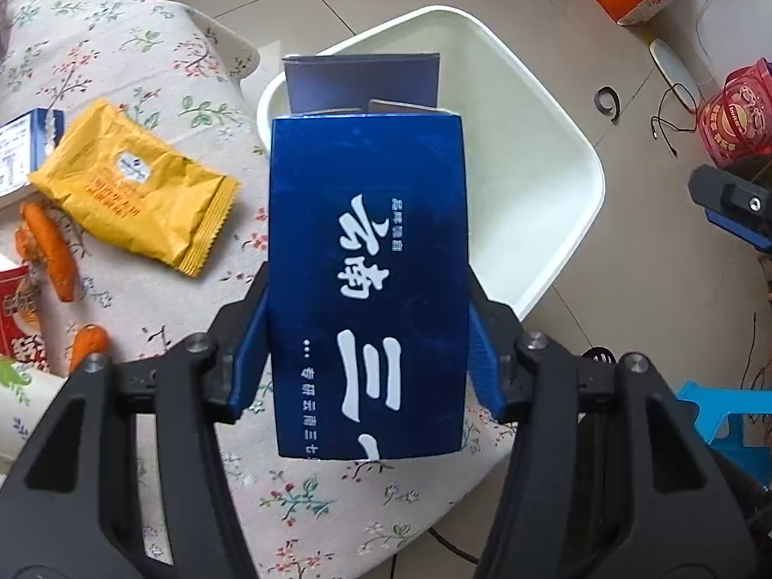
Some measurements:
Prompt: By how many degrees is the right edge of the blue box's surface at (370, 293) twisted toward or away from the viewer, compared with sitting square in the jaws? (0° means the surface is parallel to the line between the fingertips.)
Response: 0 deg.

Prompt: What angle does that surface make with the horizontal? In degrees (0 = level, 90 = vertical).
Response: 14 deg.

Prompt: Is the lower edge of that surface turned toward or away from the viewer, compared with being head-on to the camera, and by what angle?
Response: 6 deg away.

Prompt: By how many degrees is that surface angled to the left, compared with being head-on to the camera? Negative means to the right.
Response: -2

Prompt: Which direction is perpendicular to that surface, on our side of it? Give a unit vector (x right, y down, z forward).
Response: x=0.07, y=0.09, z=-0.99

